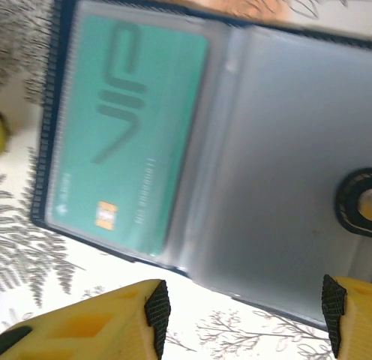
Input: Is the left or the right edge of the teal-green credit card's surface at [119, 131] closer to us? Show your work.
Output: Normal (right, down, forward): x=-0.38, y=0.09, z=-0.92
Result: right
